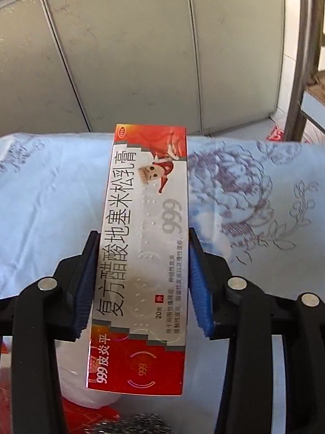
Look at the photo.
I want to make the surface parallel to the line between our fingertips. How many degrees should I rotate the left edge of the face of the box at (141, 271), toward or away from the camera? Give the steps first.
Normal (right, down, forward): x=0.04, y=-0.34, z=-0.94
Line between the fingertips: x=1.00, y=-0.01, z=0.09
Result: turn it toward the camera by 2°
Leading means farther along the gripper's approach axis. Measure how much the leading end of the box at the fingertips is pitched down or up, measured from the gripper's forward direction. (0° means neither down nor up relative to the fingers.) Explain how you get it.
Ends: upper (148, 124); lower (134, 394)
Axis, lower to upper (right, down, forward): x=0.01, y=-0.94, z=0.34
Fingers: x=-0.08, y=-0.42, z=0.90
Result: up by 45°
